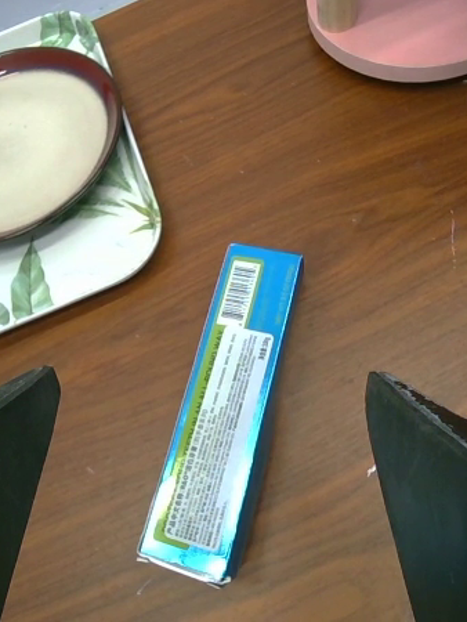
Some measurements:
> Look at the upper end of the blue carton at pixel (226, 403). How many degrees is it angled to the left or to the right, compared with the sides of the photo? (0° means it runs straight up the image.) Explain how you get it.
Ends: upper (257, 245); lower (192, 580)
Result: To the right by 11°.
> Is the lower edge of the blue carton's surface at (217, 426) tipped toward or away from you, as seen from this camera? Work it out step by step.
Normal (right, down, forward): [-0.16, -0.38, -0.91]
Result: Toward me.
